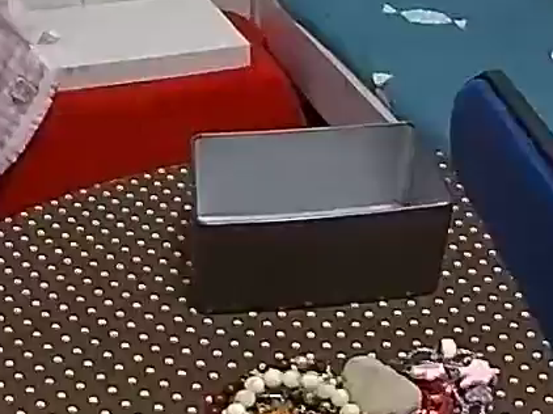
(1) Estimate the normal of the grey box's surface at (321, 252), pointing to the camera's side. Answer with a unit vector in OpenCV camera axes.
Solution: x=0.13, y=0.59, z=-0.80
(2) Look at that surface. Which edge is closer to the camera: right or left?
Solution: left
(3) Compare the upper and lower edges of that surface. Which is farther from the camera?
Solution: lower
